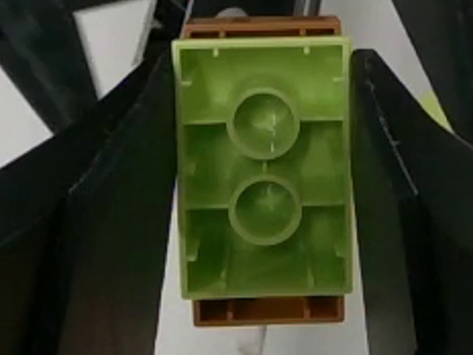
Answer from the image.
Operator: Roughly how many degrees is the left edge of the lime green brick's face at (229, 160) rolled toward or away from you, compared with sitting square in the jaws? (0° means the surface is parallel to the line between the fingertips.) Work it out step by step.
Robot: Normal (right, down, forward): (-0.03, 0.36, -0.93)
Line between the fingertips: (1.00, 0.00, -0.08)
Result: toward by 3 degrees
